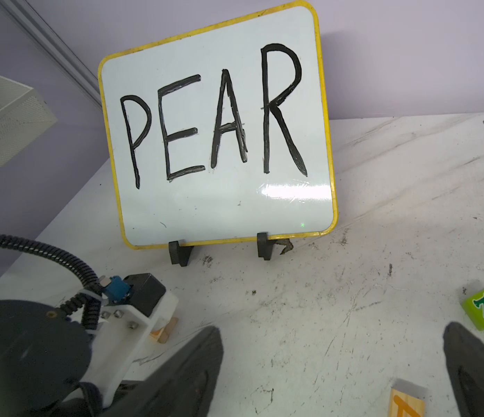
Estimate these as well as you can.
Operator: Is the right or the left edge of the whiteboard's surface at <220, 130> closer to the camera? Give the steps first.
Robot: Normal (right, down, forward): [-0.52, 0.09, -0.85]
Result: The right edge
